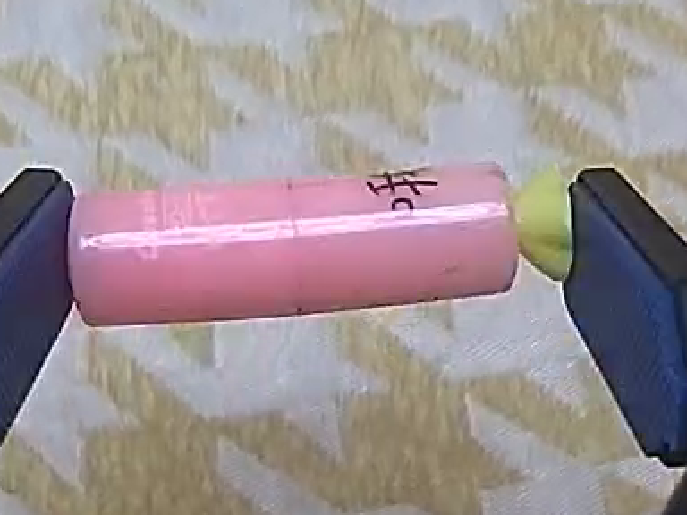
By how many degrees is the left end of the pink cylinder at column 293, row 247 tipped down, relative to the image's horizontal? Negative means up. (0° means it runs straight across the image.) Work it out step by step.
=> Ends: left column 70, row 270; right column 514, row 218
Result: 7
